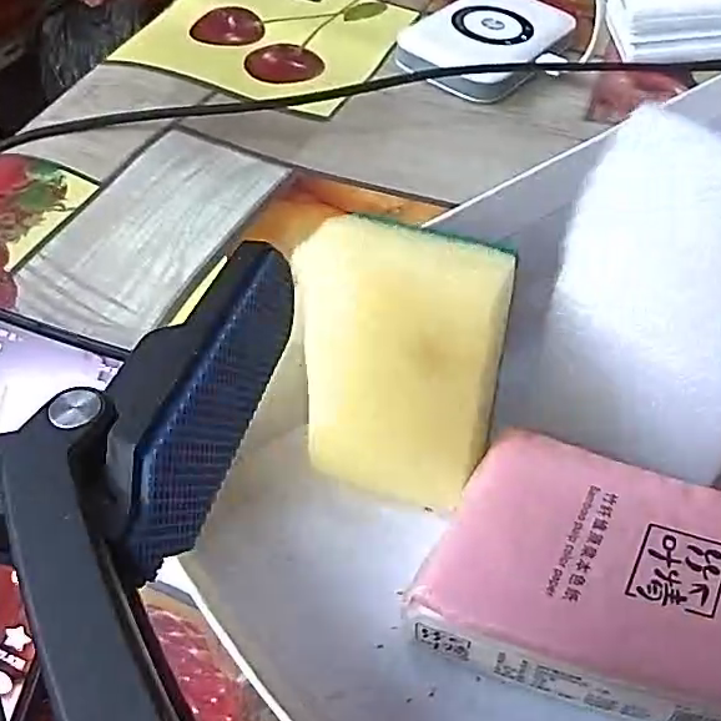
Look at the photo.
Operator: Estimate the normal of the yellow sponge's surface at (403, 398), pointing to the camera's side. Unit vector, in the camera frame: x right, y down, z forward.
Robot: [-0.40, 0.53, -0.74]
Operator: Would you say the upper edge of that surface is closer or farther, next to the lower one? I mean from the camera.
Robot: Closer
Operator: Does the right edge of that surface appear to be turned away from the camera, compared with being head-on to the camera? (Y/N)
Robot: N
